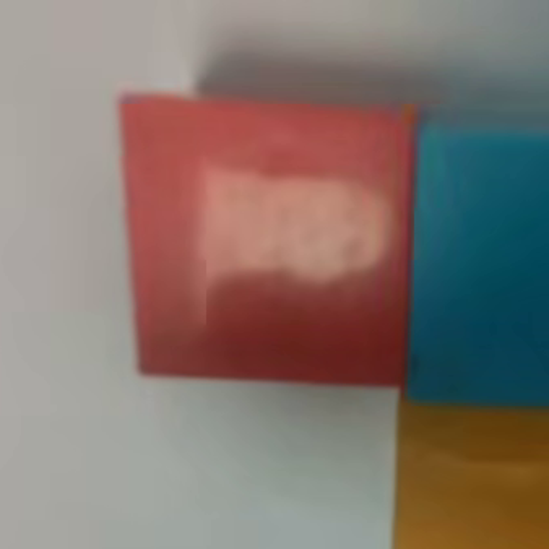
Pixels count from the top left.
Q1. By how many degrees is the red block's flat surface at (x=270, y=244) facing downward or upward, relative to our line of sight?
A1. Down by 8 degrees

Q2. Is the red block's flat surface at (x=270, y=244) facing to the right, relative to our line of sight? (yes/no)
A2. No

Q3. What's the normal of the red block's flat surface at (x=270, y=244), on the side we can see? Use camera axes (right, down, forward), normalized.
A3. (-0.20, 0.17, -0.97)

